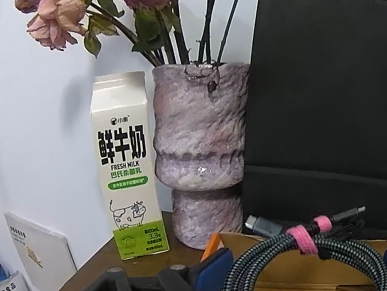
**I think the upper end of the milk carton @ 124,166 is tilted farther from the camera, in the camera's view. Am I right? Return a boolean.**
False

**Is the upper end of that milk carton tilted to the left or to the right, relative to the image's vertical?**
Left.

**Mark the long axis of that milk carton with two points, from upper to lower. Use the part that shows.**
117,73 and 143,256

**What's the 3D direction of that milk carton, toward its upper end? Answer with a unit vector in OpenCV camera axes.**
x=-0.07, y=-0.98, z=-0.21

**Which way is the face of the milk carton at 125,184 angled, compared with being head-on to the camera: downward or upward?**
Down.

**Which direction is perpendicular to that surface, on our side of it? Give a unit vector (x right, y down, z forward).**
x=0.19, y=0.22, z=-0.96

